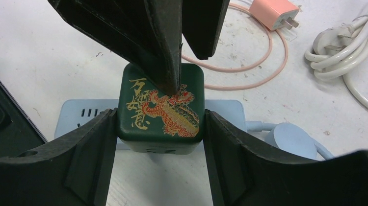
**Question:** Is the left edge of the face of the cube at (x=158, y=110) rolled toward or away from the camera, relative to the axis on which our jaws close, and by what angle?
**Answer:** 0 deg

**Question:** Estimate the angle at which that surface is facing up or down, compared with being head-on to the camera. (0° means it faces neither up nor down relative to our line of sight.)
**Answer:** 23 deg up

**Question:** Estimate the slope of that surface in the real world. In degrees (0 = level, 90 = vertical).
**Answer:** 4 deg

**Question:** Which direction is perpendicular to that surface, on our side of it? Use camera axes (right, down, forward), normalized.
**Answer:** [0.08, -0.42, -0.91]

